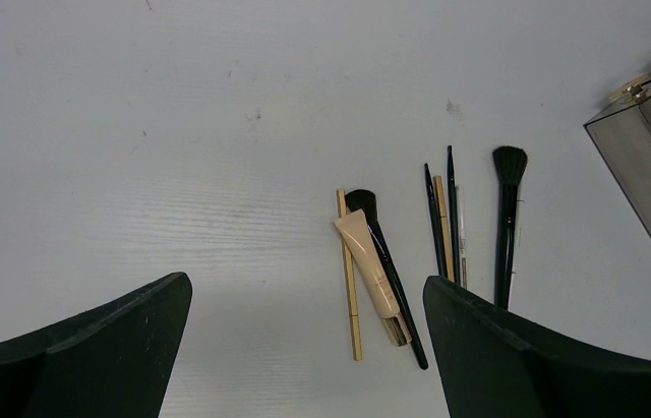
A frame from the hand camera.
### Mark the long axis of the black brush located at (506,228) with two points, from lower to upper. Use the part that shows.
(501,308) and (510,146)

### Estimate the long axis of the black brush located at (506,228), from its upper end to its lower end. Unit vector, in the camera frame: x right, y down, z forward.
[-0.08, 0.99, -0.13]

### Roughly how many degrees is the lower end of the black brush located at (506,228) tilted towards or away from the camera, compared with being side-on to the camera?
6 degrees towards the camera

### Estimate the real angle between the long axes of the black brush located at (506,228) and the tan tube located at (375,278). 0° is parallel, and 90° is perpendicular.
29 degrees

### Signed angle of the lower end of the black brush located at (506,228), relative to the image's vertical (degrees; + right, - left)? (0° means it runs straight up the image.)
-3

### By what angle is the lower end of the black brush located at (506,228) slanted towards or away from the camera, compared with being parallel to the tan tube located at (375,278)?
17 degrees towards the camera

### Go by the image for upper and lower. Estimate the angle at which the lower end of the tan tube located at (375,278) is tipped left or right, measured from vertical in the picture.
23 degrees right

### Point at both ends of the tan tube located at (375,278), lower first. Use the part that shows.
(403,345) and (347,214)

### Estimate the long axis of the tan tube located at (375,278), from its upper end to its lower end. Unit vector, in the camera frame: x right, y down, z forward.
[0.40, 0.92, -0.02]

